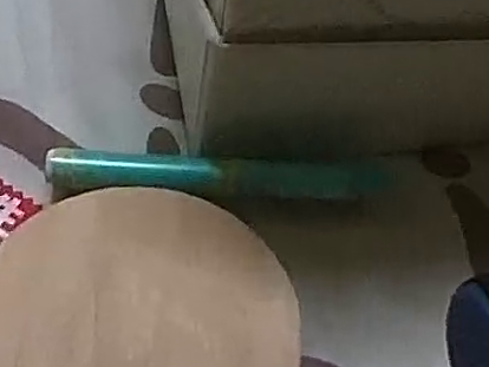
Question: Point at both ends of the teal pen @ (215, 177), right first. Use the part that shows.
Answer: (385, 185) and (45, 165)

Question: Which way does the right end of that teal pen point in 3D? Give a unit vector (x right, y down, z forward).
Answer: x=0.98, y=0.06, z=0.20

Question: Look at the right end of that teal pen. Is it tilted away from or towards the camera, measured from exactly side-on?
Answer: away

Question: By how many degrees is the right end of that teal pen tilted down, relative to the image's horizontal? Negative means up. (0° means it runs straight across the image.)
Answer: 3

